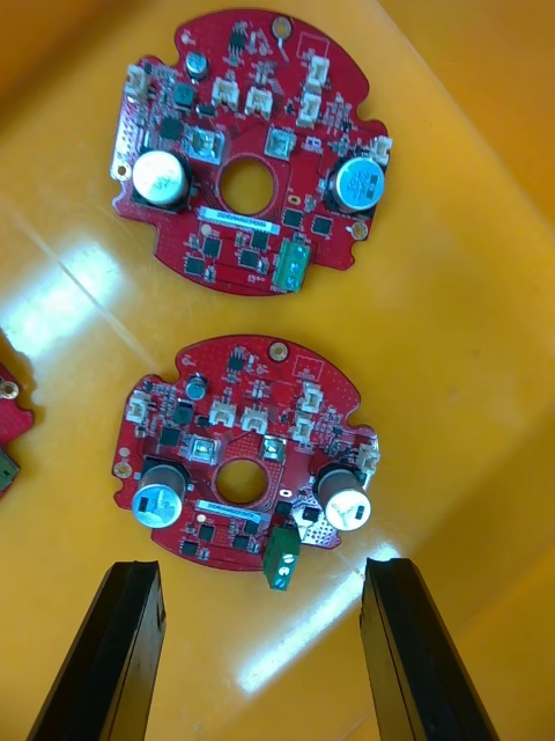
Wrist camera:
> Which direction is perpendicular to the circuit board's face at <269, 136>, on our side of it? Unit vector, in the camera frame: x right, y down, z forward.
[0.10, 0.26, -0.96]
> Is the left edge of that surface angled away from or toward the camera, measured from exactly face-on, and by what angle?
5 deg toward the camera
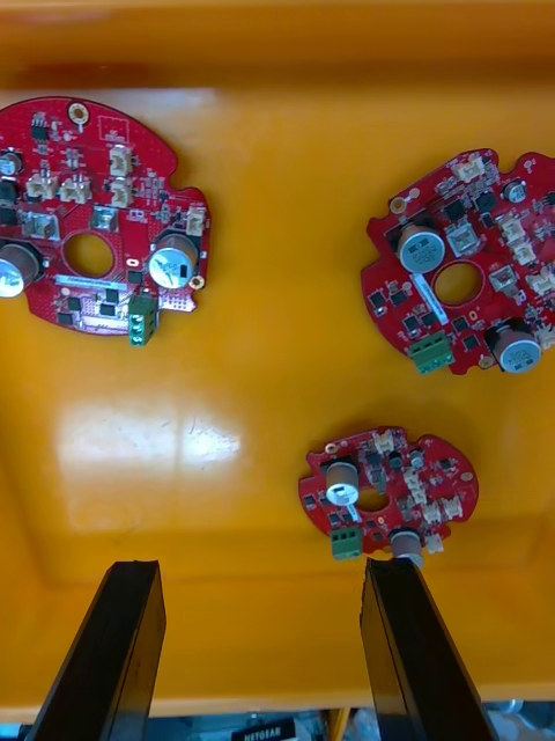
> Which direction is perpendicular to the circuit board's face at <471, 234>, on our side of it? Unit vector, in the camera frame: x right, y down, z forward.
[-0.08, 0.56, -0.82]
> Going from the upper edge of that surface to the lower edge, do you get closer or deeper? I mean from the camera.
Deeper
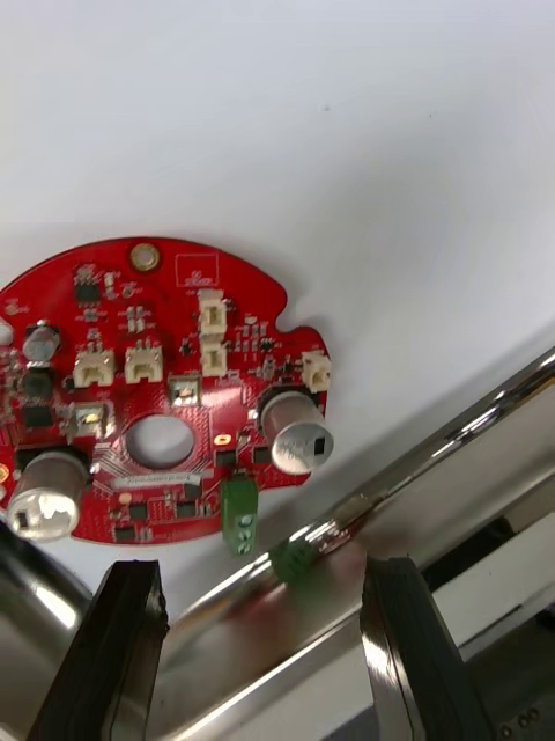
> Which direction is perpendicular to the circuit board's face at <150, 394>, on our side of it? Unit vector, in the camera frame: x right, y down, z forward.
[0.23, 0.44, -0.87]
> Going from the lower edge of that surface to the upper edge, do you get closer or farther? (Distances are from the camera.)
Closer
